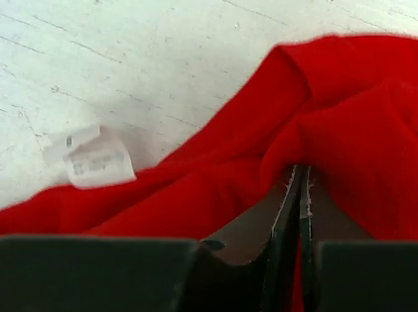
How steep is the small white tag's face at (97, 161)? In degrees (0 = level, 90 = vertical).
4 degrees
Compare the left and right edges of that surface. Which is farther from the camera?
the left edge
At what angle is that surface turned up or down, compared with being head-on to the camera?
1 degree down
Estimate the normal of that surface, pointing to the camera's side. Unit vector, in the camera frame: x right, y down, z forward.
x=-0.20, y=0.00, z=-0.98
